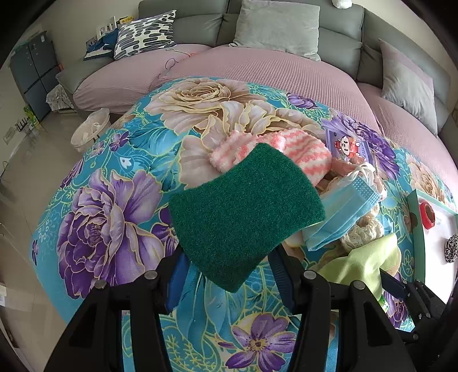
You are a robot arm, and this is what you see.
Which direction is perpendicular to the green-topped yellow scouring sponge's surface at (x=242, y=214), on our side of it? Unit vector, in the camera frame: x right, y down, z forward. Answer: [0.01, -0.40, -0.92]
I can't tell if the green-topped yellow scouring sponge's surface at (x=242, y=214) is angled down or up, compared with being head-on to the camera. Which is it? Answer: Up
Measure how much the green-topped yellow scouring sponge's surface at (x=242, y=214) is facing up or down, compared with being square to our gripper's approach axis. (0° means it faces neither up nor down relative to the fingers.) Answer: 35° up
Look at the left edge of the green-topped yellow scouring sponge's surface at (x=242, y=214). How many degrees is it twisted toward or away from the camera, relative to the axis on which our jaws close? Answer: 1° away from the camera
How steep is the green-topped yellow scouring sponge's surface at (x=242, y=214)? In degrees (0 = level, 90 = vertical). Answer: 8°
